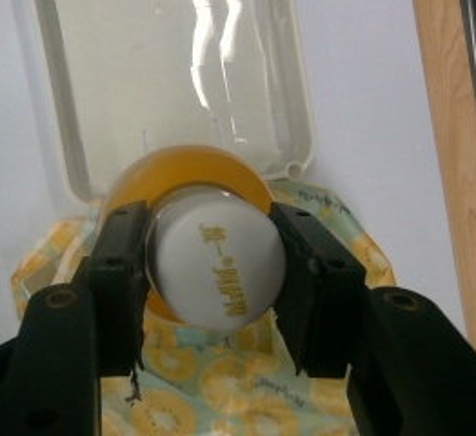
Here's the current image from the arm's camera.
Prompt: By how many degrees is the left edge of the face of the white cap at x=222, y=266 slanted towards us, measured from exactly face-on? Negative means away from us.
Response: 12

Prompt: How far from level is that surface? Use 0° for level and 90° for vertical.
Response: 5 degrees.

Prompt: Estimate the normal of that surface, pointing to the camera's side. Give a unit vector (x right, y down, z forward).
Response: [0.24, 0.06, -0.97]

